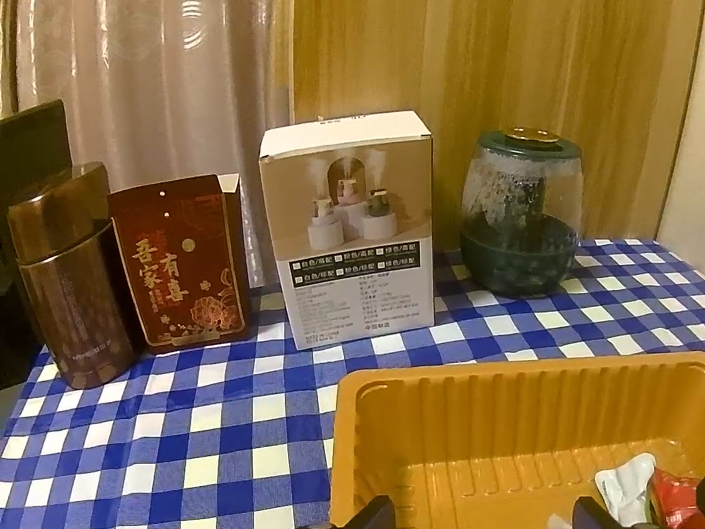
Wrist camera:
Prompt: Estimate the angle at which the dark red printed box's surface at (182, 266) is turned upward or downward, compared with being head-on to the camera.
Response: Down by 26 degrees.

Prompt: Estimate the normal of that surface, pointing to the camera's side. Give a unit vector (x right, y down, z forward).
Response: (0.12, 0.43, -0.89)

